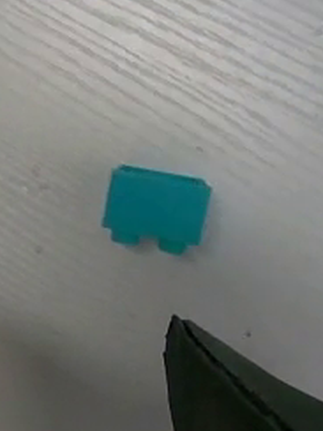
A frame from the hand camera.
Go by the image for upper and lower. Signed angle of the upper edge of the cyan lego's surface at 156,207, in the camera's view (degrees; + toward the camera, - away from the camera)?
6
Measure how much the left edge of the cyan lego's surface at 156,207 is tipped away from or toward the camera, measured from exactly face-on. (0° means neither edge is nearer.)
1 degree away from the camera
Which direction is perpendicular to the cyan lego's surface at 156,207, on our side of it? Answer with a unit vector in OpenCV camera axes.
[-0.01, 0.12, -0.99]
